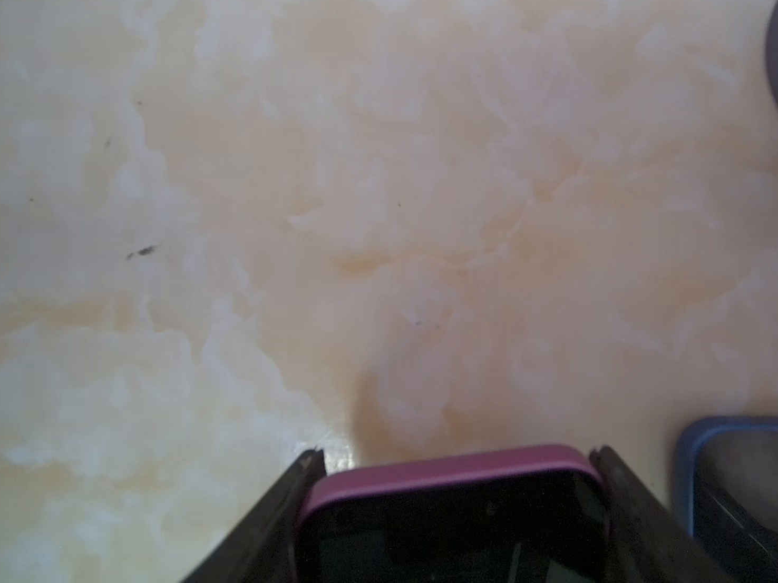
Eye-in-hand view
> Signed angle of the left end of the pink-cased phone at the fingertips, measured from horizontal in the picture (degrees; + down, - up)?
8
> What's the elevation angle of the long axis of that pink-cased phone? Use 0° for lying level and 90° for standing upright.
7 degrees
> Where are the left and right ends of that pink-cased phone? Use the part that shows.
(x=298, y=492) and (x=594, y=451)
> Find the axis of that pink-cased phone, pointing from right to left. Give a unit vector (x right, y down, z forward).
x=-0.99, y=0.08, z=0.09
